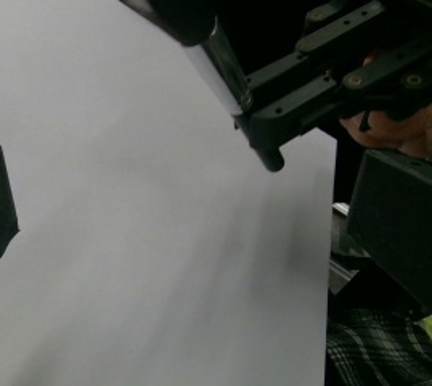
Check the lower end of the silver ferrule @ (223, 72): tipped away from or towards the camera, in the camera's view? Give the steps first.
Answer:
Ends: lower (245, 110); upper (200, 33)
Axis, upper to lower (right, down, forward): (0.31, 0.21, 0.93)
Result: away from the camera
